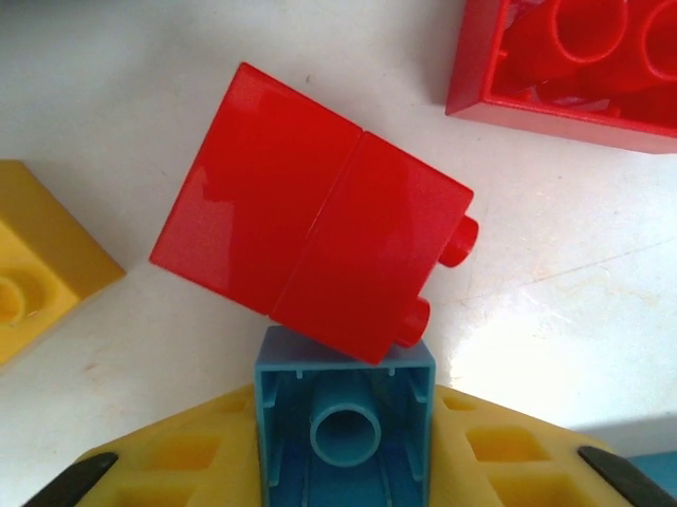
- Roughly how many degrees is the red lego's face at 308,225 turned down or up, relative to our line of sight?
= Down by 8 degrees.
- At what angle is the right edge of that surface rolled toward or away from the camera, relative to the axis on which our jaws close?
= Away by 5 degrees.
